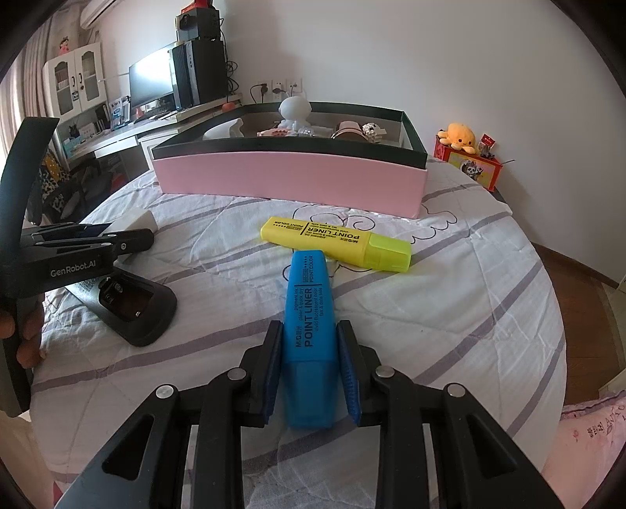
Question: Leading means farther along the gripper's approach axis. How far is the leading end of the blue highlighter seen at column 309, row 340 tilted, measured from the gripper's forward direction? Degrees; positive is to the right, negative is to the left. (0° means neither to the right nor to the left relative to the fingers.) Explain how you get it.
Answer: Ends: upper column 305, row 250; lower column 312, row 428
Axis, lower to upper (right, down, forward): (-0.05, -0.65, 0.76)
Fingers: (-0.02, -0.20, 0.98)
Result: -2

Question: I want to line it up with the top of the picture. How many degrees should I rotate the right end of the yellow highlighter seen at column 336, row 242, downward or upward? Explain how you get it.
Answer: Ends: right column 410, row 261; left column 261, row 225
Result: turn it 13° upward

